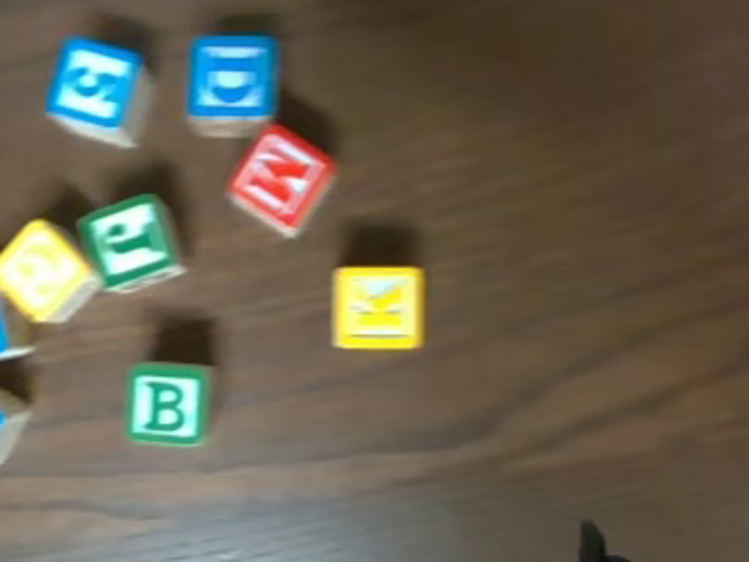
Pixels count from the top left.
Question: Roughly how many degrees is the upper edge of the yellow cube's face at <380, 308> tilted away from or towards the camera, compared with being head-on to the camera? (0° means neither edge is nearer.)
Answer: 0°

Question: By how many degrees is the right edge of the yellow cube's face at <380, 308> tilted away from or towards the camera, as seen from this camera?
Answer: 4° away

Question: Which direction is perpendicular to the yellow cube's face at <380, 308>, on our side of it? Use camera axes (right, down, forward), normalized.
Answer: (0.06, -0.04, -1.00)

